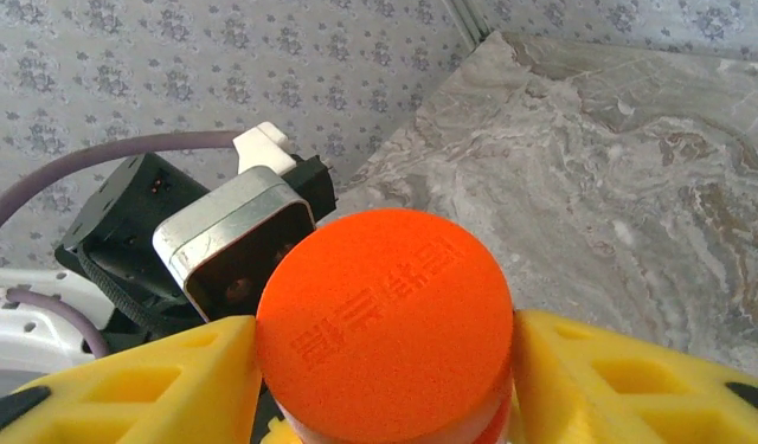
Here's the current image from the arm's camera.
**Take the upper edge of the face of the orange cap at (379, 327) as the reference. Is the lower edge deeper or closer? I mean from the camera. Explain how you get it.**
Normal (right, down, forward): (-0.13, -0.57, -0.81)
Result: closer

